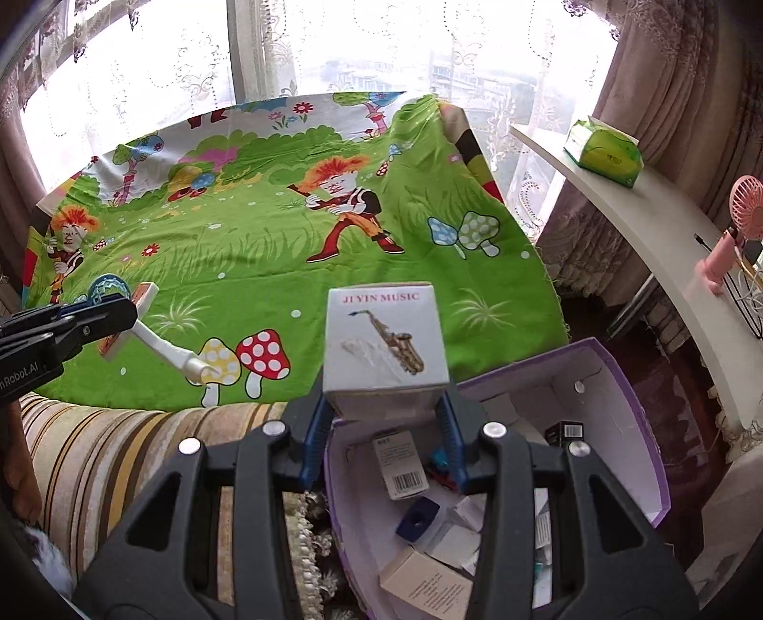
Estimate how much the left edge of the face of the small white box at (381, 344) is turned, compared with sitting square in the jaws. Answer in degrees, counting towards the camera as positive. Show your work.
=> Normal (right, down, forward): (-0.02, -0.51, -0.86)
Line between the fingertips: (1.00, 0.00, -0.01)
Result: -1
